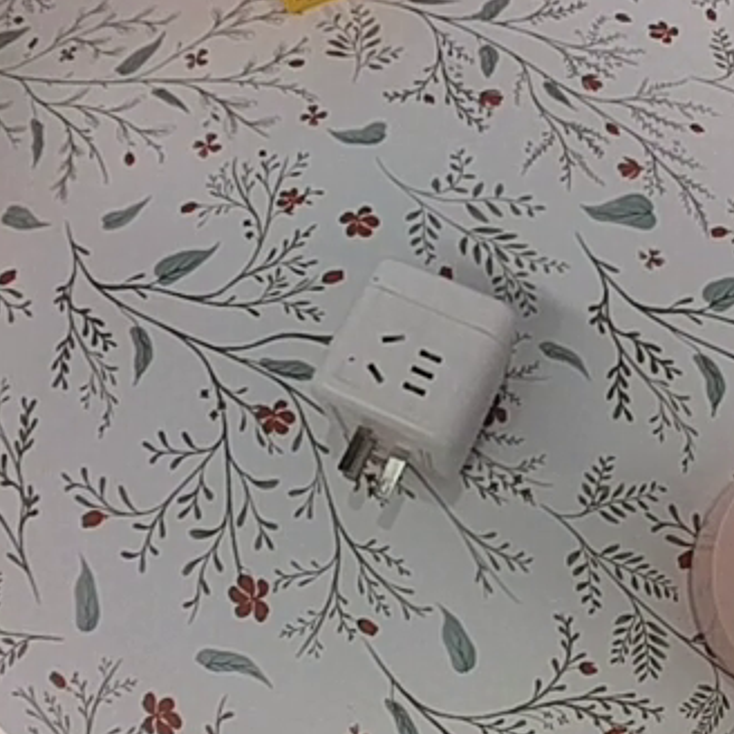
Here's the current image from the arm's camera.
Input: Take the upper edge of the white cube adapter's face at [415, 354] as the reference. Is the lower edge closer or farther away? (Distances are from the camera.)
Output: Closer.
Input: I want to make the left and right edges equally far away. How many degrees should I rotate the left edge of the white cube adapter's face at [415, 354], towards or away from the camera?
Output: Turn it towards the camera by 3°.
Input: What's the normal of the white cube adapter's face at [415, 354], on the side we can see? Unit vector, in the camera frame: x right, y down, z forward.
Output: [-0.10, -0.32, -0.94]
